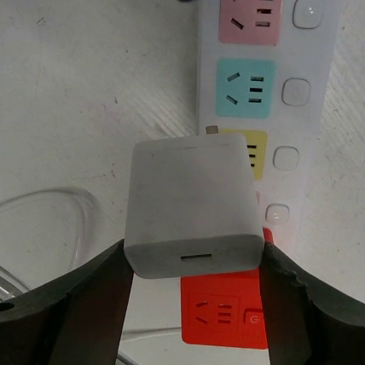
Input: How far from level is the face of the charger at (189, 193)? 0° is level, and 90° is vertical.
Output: 62°
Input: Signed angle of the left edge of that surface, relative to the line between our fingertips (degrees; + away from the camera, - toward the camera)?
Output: 5
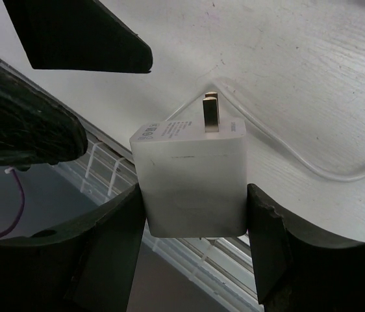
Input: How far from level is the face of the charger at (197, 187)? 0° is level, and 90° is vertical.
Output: 23°
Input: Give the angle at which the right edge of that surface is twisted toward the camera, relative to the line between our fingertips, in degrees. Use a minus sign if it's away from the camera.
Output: 4
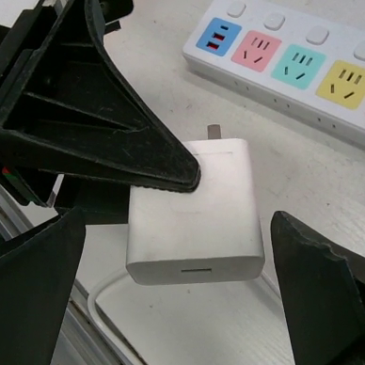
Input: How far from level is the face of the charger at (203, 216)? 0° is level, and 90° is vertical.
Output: 20°
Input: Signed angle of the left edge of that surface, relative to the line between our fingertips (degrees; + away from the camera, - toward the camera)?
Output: 6
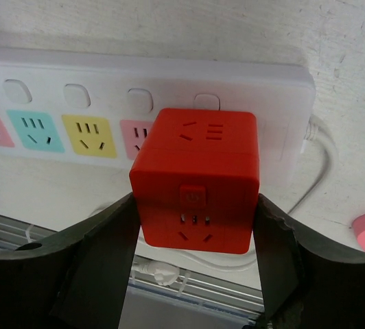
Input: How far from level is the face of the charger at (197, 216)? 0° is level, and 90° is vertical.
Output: 4°
